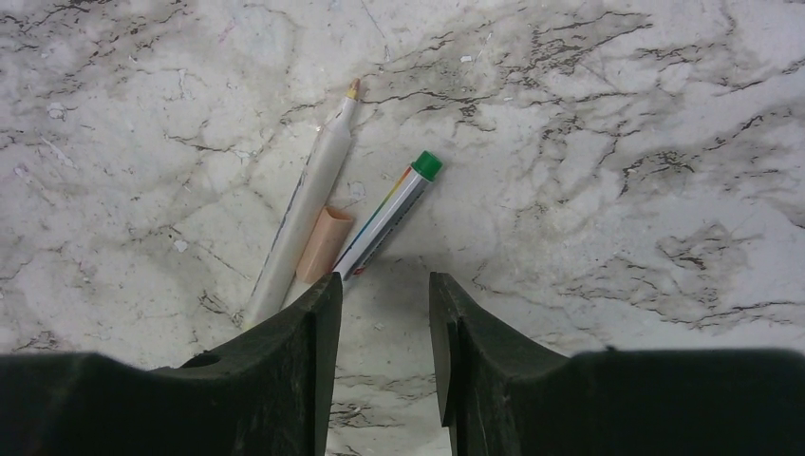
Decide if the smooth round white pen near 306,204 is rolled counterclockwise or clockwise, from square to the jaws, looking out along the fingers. clockwise
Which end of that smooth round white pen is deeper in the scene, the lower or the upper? the lower end
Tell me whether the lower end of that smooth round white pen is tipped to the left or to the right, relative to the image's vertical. to the left
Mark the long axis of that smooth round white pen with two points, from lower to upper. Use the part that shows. 252,332 and 359,80
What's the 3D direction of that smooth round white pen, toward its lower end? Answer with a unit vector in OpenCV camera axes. (-0.43, 0.85, 0.28)
